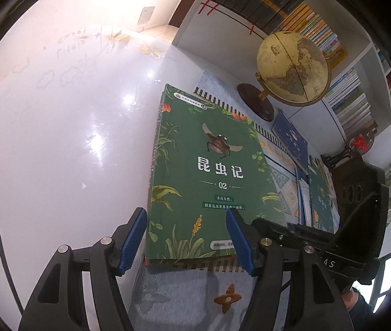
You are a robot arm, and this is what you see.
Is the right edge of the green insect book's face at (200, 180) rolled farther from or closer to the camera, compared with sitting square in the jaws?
farther
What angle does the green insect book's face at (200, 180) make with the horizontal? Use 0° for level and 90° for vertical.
1 degree
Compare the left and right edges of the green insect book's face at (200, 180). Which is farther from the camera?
right
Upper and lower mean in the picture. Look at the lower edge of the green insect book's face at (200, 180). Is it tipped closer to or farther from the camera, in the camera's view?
closer
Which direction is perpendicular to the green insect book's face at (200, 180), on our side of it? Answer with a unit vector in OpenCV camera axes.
[0.44, -0.44, -0.78]
